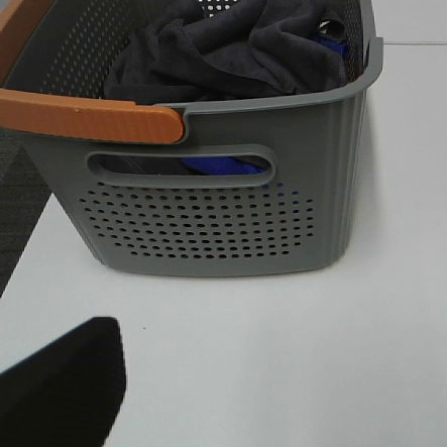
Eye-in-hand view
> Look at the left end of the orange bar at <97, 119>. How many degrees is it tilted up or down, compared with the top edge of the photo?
up by 5°
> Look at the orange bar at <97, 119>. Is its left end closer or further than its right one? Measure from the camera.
further
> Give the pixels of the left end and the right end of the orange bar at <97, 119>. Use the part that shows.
<0, 111> and <183, 127>
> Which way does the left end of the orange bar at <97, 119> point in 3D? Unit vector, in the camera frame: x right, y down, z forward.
x=-0.97, y=-0.09, z=0.23
